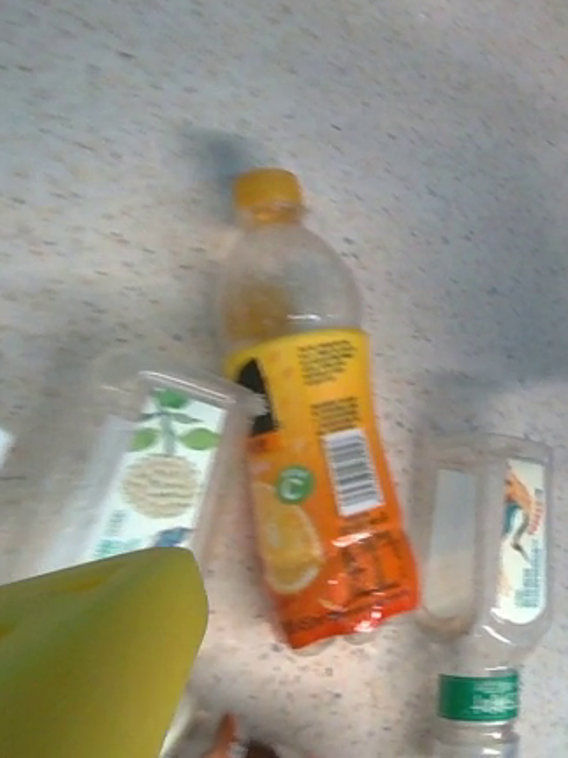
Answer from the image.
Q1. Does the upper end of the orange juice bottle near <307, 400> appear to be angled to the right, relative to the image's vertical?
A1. No

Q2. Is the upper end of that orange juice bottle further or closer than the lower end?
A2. Further

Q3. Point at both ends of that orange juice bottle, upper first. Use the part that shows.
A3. <262, 169> and <354, 635>

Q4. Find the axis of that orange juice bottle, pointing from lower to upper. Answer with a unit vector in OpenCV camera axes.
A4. x=-0.18, y=-0.96, z=0.20

